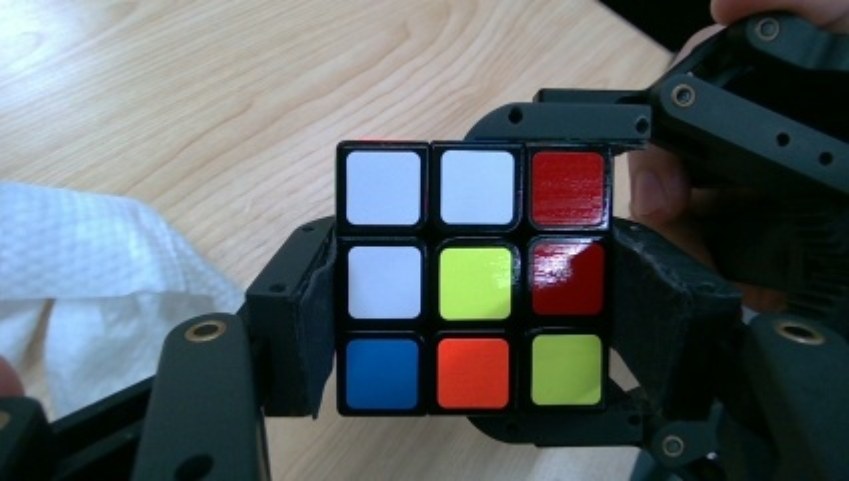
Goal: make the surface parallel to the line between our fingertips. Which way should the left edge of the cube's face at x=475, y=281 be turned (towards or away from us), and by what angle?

Turn it 4 degrees towards us.

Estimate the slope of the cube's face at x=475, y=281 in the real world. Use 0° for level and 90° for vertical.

36 degrees.

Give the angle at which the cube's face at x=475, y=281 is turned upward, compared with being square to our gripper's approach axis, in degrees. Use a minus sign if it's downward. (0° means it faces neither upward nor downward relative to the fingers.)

18

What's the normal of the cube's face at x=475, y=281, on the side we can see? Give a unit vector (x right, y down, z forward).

[-0.07, 0.00, -1.00]

